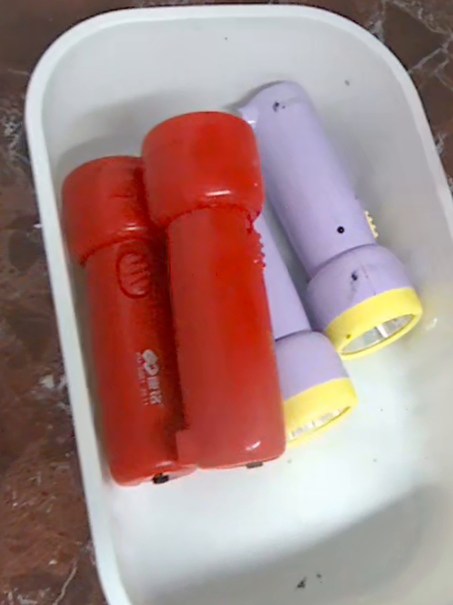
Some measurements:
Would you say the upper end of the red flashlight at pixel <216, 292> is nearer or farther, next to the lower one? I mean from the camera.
Farther
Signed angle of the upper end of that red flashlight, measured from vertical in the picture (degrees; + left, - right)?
9
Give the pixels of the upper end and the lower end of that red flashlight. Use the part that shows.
<188, 113> and <243, 465>
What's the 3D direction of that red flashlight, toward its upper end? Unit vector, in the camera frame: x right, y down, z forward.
(-0.16, -0.97, 0.17)
